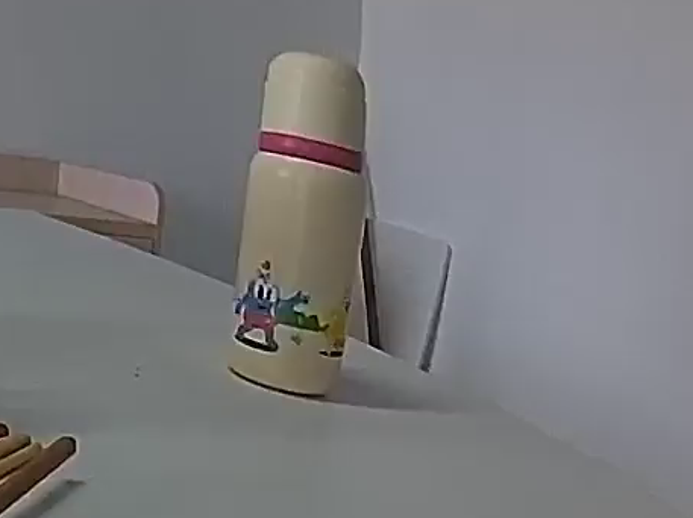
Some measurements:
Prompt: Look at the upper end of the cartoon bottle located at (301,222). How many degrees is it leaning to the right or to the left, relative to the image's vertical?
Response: 6 degrees to the right

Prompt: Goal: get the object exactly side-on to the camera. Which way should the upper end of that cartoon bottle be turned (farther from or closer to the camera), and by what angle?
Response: Turn it 2 degrees closer to the camera

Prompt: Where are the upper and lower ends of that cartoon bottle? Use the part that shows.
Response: (312,54) and (278,390)

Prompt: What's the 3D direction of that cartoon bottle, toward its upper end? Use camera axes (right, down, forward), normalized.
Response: [0.17, -0.99, 0.01]

